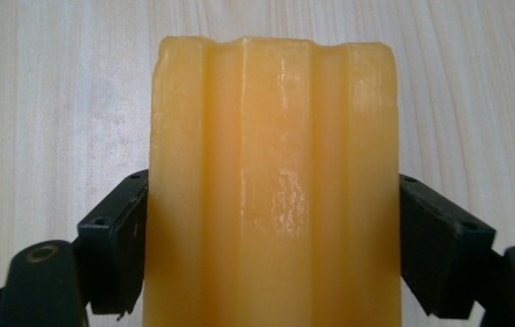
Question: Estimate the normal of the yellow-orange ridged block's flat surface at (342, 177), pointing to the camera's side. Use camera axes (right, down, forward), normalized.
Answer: x=0.06, y=-0.07, z=-1.00

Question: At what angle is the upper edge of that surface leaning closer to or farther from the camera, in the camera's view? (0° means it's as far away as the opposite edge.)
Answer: 1 degree farther

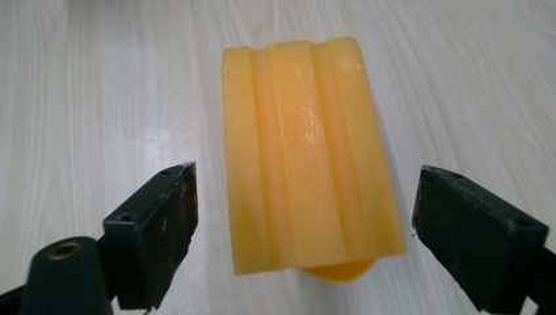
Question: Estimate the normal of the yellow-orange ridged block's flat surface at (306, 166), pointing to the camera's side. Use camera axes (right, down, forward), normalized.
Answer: x=0.00, y=-0.28, z=-0.96

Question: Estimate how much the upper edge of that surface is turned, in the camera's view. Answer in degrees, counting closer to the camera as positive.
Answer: -15

